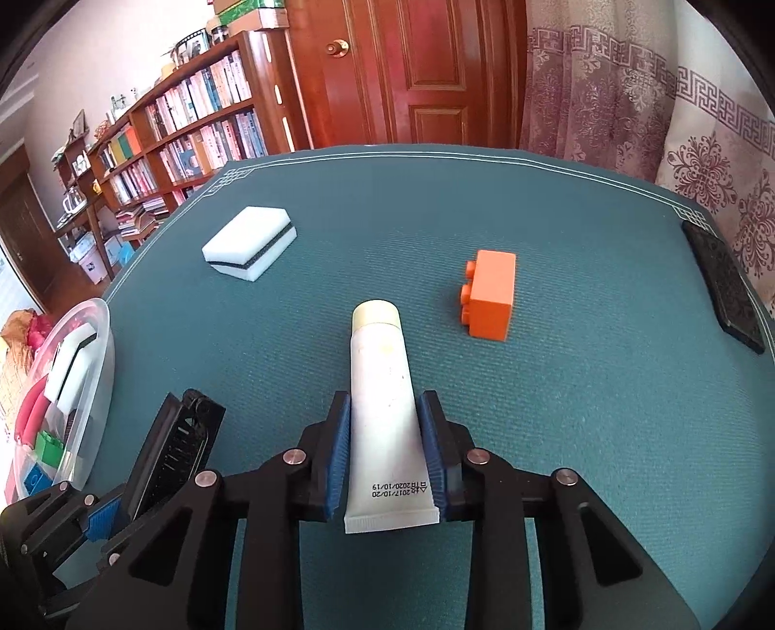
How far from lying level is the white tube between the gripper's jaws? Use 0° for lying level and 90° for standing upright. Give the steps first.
Ends: lower column 397, row 531; upper column 373, row 300
Axis, upper to lower (right, down, forward): [0.10, 0.70, -0.70]
Up: [-0.12, -0.63, -0.76]
Result: 5°.
